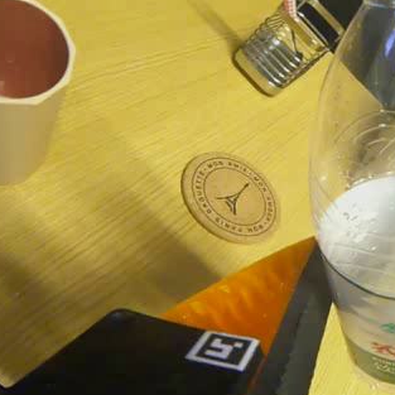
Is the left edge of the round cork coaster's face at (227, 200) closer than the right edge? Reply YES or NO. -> YES
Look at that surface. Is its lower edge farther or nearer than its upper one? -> nearer
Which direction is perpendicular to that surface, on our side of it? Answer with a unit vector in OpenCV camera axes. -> x=0.27, y=-0.56, z=-0.79
